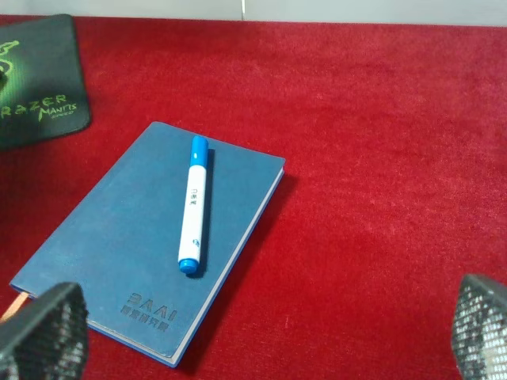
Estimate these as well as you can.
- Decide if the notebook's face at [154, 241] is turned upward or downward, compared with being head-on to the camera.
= Upward.
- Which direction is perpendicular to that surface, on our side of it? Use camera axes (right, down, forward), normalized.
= (-0.05, -0.64, -0.76)
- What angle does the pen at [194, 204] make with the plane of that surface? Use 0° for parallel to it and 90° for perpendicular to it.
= 0°.
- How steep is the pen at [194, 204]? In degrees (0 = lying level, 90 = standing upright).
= 1°.
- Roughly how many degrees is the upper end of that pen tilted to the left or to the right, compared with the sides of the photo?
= To the right by 6°.
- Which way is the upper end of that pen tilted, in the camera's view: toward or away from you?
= Away from me.
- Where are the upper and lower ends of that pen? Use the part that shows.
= [200, 136] and [187, 273]
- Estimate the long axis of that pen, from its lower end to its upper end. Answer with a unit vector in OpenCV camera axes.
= (0.00, -0.76, 0.65)
